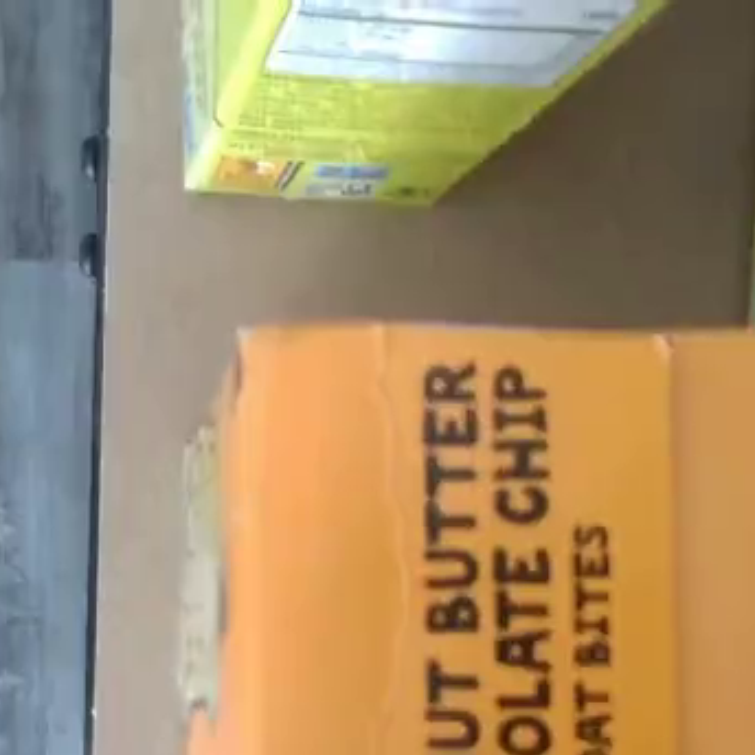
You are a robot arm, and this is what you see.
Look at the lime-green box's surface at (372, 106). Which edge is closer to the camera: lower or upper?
Upper
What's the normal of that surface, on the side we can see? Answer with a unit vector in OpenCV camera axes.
x=-0.04, y=0.99, z=-0.12
